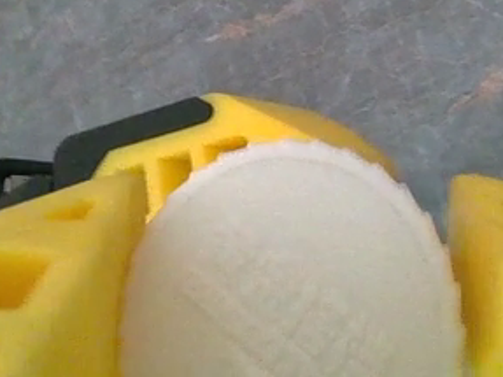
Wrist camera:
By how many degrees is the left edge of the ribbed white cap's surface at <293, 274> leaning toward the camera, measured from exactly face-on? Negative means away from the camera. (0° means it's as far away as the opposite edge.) -7
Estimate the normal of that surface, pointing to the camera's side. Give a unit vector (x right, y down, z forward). [-0.18, -0.15, -0.97]
